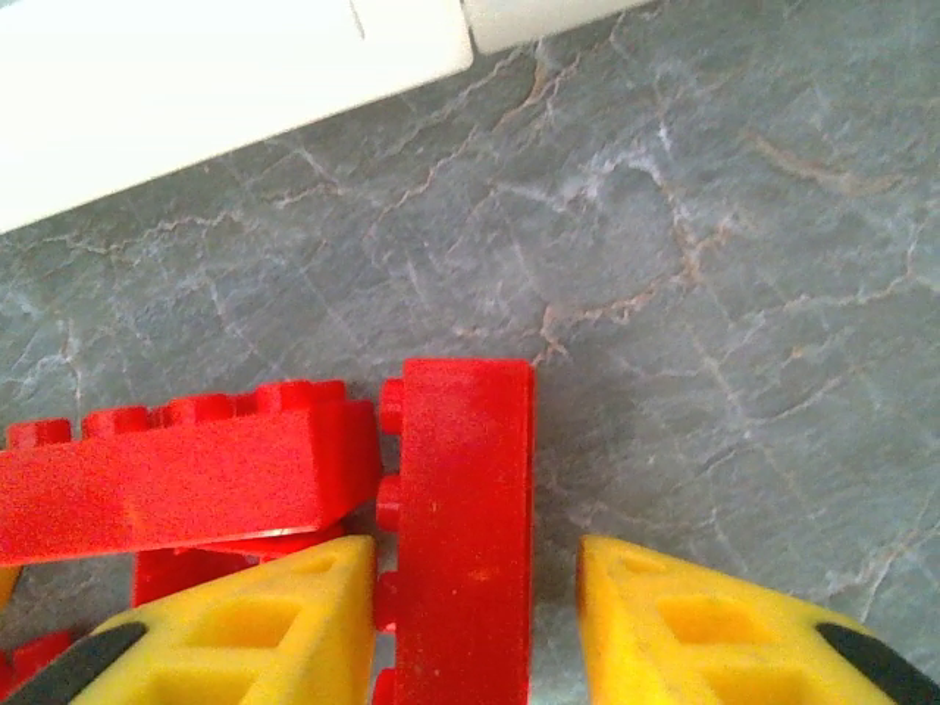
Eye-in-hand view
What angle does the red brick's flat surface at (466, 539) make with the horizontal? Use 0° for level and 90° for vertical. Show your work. Normal (right, down, forward): x=-0.17, y=-0.04, z=-0.98
Up: x=-0.15, y=-0.04, z=-0.99
Result: 1°
